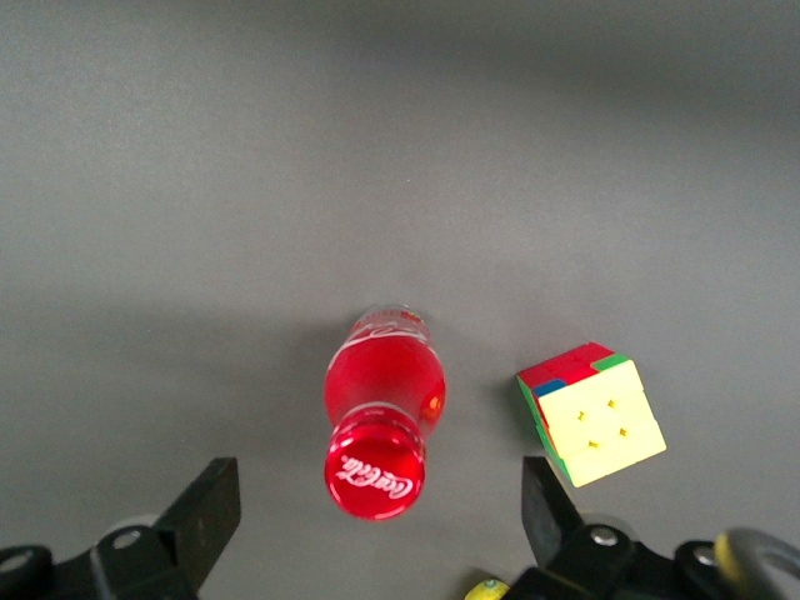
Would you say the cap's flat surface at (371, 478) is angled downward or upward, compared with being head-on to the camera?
down
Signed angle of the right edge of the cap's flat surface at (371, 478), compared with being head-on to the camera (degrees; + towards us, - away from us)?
7
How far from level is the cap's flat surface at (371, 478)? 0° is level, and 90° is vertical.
4 deg
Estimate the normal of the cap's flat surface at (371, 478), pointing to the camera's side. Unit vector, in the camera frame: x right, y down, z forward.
(-0.06, 0.09, -0.99)
